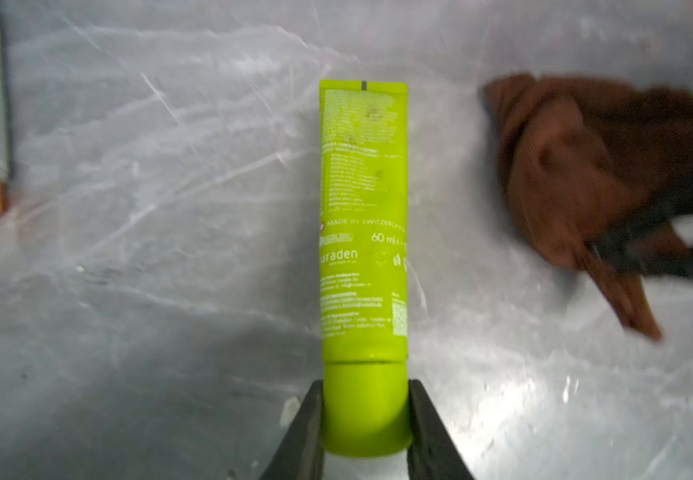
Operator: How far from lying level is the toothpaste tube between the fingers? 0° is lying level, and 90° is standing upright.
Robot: 2 degrees
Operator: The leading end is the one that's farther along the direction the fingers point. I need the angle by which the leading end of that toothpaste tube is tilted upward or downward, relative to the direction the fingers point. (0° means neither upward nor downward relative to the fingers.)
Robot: 48 degrees upward
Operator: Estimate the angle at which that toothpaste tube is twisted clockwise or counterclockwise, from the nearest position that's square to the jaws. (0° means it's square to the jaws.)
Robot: 2 degrees counterclockwise
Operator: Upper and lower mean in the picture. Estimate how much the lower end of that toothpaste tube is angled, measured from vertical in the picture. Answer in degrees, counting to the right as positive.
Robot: 1
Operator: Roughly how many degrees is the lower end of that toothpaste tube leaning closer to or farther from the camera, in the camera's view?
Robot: 16 degrees closer to the camera
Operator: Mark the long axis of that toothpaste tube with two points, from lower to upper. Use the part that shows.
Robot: (367,457) and (359,79)
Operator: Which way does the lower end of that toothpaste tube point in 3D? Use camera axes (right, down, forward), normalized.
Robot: (0.01, 0.96, -0.26)
